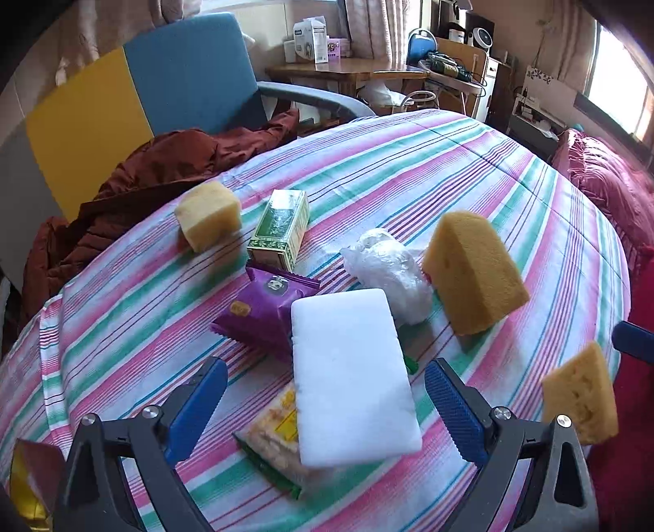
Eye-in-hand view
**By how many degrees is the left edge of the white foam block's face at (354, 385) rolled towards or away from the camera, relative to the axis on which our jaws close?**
away by 5°

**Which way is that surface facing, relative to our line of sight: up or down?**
up

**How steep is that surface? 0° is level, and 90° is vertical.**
6°

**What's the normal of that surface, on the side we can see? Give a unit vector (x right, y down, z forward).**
[-0.07, -0.67, -0.74]

